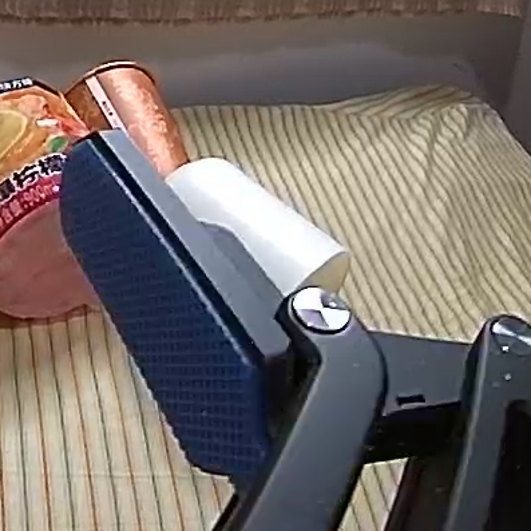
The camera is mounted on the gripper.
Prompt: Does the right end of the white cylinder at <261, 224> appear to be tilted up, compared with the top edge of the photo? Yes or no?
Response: No.

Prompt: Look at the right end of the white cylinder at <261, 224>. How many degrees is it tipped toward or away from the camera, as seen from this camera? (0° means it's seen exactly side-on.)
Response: Toward the camera by 24 degrees.

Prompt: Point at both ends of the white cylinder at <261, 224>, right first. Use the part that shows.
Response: <340, 286> and <179, 162>

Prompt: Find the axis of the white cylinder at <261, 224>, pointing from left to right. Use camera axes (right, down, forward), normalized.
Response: (0.73, 0.58, -0.36)

